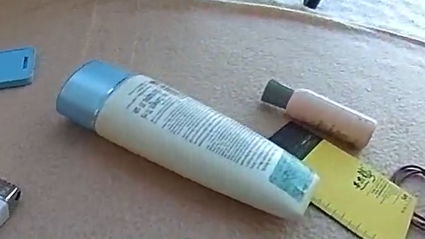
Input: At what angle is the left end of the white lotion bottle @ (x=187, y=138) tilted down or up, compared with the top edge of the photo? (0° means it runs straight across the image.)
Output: 26° up.
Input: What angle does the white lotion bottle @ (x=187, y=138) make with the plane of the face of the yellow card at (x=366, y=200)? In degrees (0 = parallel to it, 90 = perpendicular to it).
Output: 4°.
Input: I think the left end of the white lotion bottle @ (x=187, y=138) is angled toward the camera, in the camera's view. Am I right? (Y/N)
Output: N
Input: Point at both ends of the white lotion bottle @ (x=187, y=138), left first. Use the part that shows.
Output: (x=64, y=81) and (x=310, y=201)
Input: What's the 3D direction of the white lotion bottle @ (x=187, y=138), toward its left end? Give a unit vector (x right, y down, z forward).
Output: [-0.87, -0.45, 0.19]
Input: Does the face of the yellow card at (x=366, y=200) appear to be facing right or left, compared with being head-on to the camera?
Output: Right.
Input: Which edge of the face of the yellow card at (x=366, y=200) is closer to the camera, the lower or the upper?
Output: Lower.
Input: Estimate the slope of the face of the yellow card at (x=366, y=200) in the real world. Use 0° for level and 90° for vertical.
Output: 4°.
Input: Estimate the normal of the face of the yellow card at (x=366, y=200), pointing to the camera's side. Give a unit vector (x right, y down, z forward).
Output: [0.13, -0.72, -0.68]
